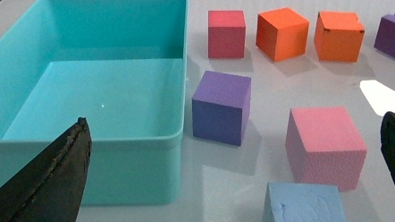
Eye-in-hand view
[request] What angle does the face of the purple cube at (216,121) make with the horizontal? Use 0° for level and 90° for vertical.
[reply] 86 deg
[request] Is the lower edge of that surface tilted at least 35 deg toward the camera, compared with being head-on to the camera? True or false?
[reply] false
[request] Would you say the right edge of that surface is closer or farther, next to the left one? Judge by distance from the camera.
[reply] closer
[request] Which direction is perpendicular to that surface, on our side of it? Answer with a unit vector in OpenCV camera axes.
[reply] x=-0.27, y=0.68, z=-0.68
